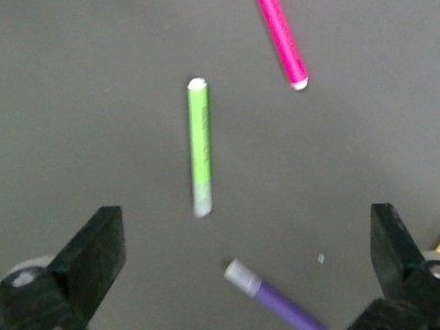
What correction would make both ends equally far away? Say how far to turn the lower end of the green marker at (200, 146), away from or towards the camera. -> turn it towards the camera by 27 degrees
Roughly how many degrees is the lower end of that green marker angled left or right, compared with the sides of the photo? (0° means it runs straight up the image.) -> right by 2 degrees
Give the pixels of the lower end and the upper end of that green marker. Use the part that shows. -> (202, 217) and (198, 78)
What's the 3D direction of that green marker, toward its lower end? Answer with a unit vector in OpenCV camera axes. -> (0.03, 0.88, 0.48)
